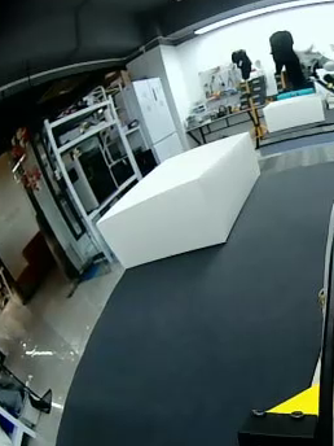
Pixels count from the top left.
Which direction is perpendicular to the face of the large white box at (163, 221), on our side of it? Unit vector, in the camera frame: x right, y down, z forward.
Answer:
x=-0.42, y=0.48, z=-0.76
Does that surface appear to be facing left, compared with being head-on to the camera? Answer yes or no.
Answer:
Yes.
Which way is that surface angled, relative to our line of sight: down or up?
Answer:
Down.
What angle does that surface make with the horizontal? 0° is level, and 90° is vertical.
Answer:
88°.
